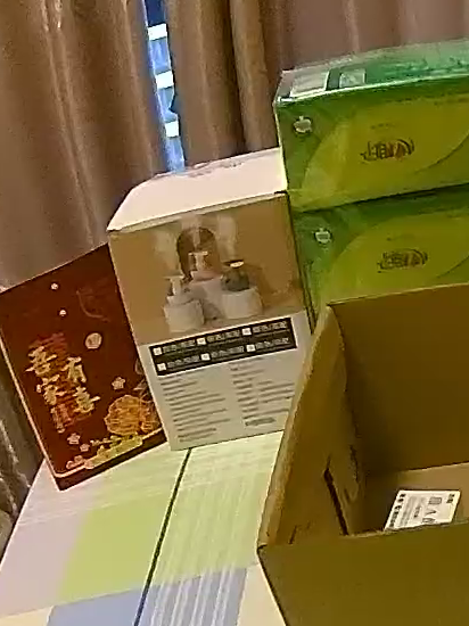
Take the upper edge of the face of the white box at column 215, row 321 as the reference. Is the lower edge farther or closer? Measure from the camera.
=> Farther
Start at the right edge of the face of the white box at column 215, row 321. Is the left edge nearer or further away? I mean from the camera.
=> Further away
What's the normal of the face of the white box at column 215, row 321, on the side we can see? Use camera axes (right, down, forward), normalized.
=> [-0.17, 0.43, -0.88]
